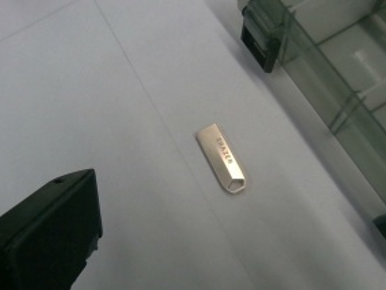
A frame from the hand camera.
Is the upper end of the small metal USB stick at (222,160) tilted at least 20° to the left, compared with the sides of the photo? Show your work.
Ends: upper (204,128); lower (239,191)
Result: Yep
